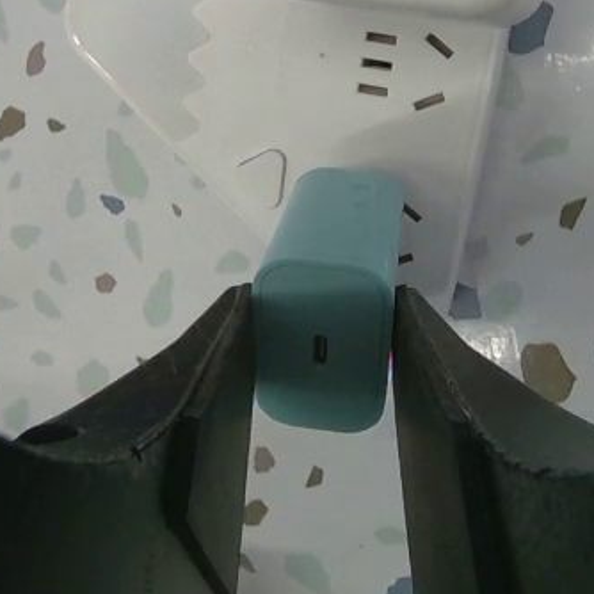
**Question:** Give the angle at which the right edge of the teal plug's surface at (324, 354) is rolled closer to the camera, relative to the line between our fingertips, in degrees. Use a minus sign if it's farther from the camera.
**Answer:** 6

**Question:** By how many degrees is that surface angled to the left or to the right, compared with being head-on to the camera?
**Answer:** 8 deg left.

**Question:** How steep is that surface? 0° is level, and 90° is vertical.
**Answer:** 22 deg.

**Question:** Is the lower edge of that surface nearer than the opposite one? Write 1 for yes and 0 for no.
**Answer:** 0

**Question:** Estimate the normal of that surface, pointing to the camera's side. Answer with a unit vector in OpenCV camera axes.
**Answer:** [-0.15, 0.51, -0.85]

